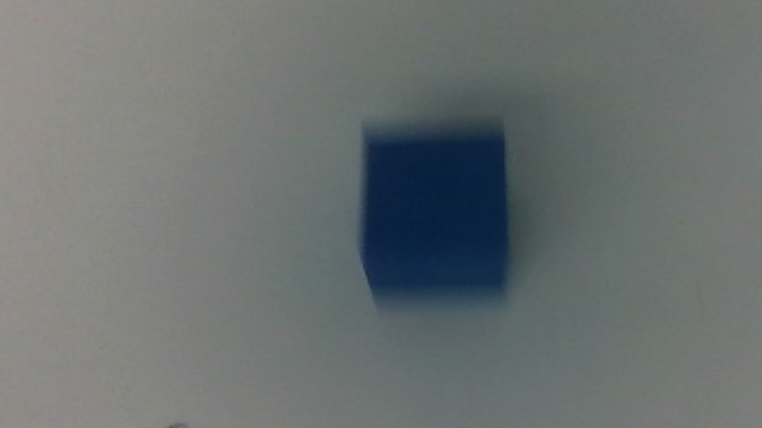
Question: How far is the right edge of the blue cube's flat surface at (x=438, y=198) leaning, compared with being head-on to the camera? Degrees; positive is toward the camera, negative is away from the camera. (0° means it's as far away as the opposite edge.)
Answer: 4

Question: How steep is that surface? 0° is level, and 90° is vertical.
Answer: 2 degrees

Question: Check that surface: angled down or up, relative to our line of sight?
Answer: Up

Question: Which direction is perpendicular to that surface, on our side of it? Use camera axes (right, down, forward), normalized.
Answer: [-0.11, -0.36, -0.92]

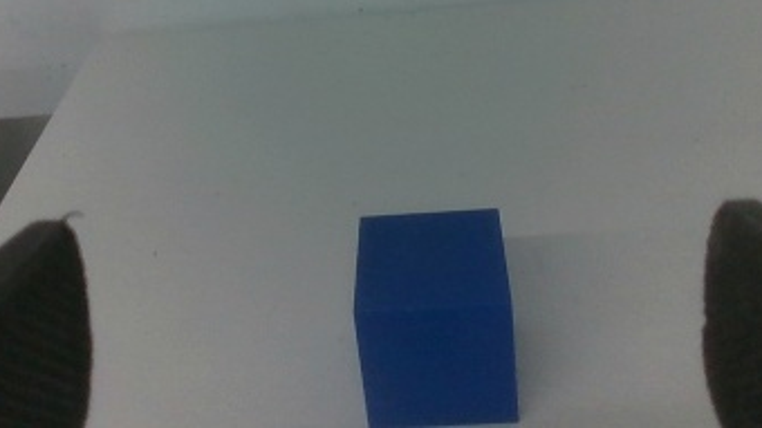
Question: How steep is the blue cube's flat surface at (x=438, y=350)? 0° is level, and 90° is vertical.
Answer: 89 degrees

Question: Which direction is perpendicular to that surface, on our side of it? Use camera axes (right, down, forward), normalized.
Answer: [0.03, 0.60, -0.80]

